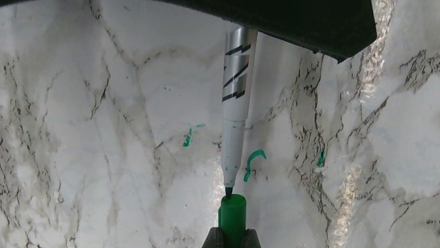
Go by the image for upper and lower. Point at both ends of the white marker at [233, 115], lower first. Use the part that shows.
[228, 196] and [239, 24]
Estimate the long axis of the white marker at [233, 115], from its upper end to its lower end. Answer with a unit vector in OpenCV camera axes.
x=-0.05, y=0.91, z=0.40
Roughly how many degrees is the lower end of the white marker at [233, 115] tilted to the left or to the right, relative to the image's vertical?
4° left.
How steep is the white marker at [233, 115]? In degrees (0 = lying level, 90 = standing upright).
22°.
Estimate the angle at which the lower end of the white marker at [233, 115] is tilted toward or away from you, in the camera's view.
24° away.
